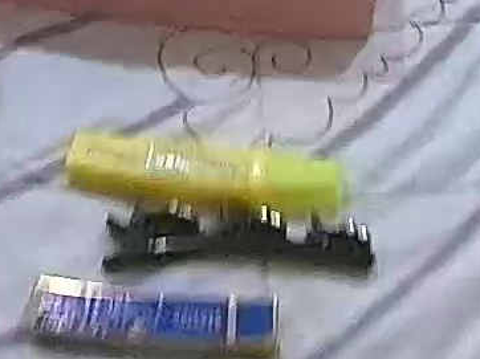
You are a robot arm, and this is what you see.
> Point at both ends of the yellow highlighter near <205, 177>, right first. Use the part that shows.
<345, 187> and <66, 156>
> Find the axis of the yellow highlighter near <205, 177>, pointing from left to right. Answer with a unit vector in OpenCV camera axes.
[0.99, 0.11, -0.11]
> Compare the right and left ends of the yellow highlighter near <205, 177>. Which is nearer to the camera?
right
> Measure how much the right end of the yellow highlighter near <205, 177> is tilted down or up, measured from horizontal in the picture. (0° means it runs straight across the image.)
6° down
